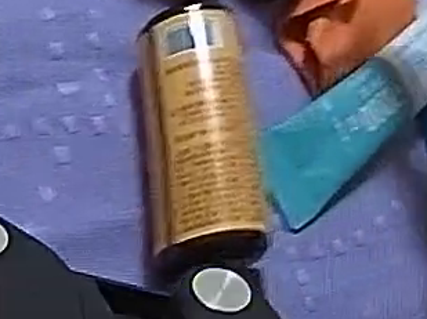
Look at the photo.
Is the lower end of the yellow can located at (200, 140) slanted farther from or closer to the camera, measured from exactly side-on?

closer to the camera

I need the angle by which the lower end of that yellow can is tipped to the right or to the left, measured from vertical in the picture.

7° to the right

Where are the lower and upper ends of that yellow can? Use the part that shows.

(213, 271) and (179, 8)

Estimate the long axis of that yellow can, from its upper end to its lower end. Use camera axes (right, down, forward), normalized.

[0.17, 0.91, -0.39]

